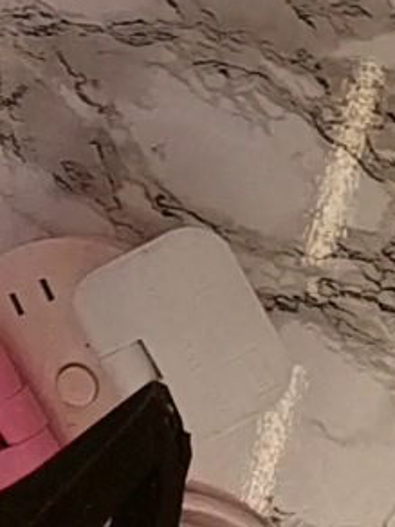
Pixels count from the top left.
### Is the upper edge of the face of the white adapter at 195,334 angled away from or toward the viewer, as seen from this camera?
Toward.

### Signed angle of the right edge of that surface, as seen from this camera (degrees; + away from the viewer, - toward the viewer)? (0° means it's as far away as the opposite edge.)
0

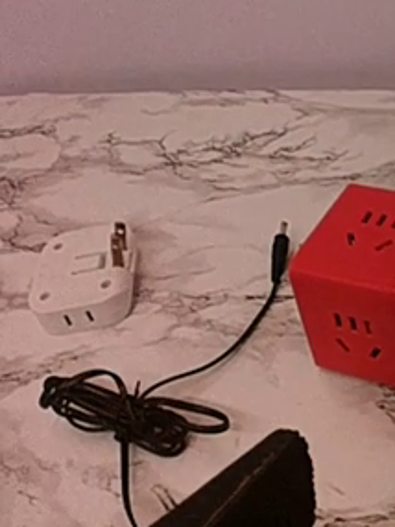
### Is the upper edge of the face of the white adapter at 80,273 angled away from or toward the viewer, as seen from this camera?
Away.

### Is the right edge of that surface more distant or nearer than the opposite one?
Nearer.

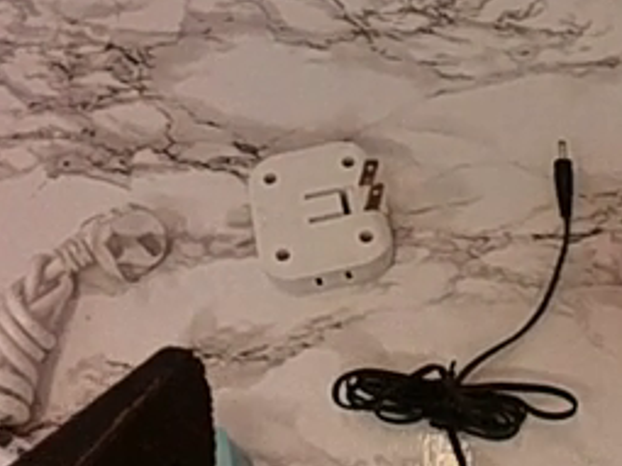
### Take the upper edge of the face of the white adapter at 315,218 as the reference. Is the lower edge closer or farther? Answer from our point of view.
Closer.

